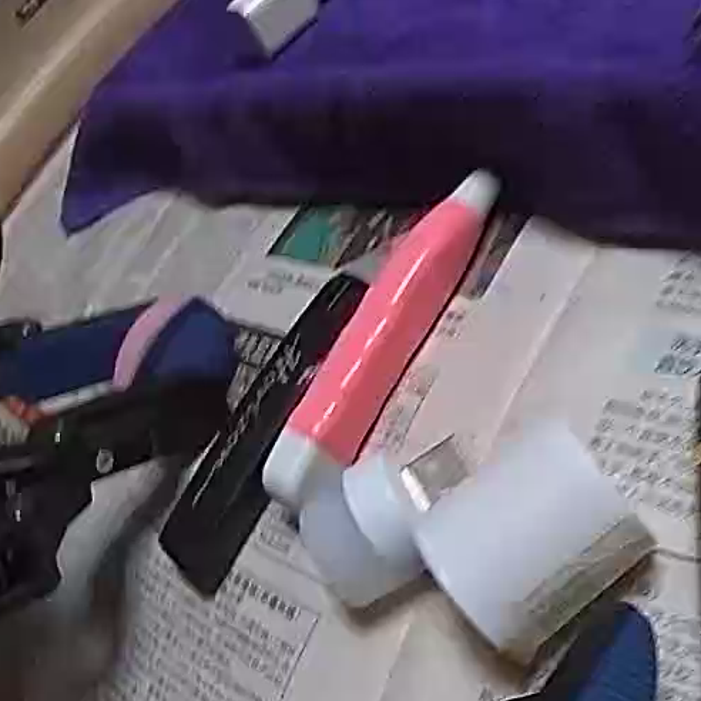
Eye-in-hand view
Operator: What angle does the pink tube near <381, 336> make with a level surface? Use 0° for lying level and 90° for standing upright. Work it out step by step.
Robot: Ends: upper <490, 173>; lower <286, 507>
Axis, lower to upper (right, down, forward): x=0.53, y=-0.81, z=0.25
Up: x=-0.56, y=-0.57, z=-0.60
Result: 1°
